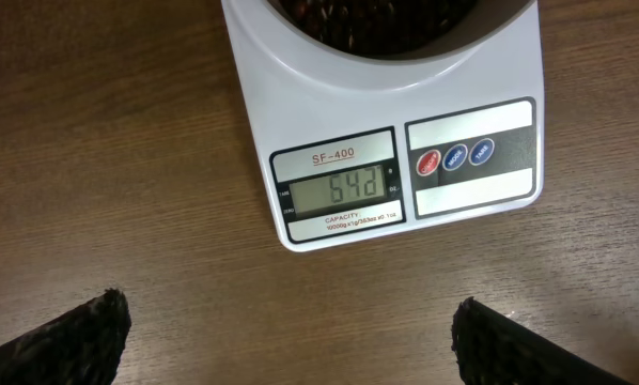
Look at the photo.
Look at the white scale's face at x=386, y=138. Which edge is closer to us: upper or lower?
the upper edge
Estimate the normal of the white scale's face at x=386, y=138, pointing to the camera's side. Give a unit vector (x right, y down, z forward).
x=0.06, y=0.29, z=-0.95
